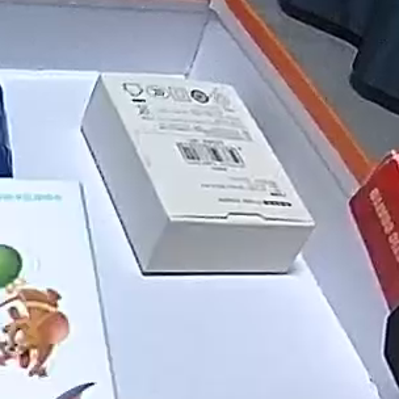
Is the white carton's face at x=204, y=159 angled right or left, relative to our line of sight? right
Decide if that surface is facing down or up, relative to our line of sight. up
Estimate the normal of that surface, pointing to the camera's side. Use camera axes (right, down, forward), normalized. x=0.36, y=-0.72, z=-0.59
